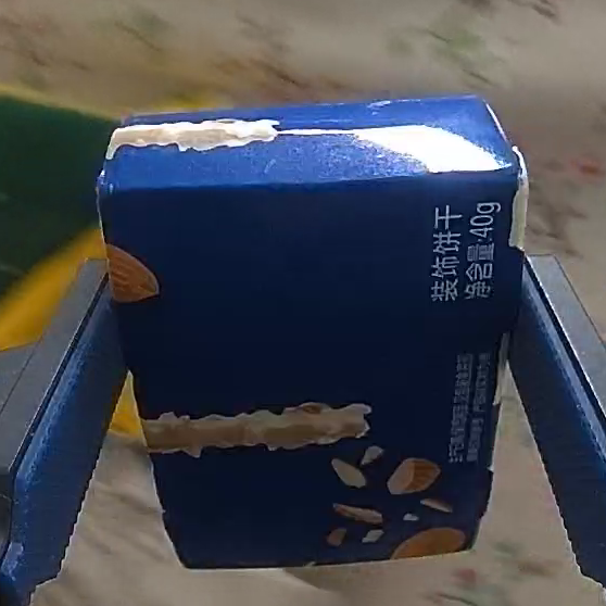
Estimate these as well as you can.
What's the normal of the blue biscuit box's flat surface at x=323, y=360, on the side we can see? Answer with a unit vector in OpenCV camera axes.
x=0.03, y=0.52, z=-0.85

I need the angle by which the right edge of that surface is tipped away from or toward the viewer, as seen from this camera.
4° away

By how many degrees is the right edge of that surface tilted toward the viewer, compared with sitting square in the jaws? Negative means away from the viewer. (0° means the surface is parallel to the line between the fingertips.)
-4

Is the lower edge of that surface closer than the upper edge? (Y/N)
N

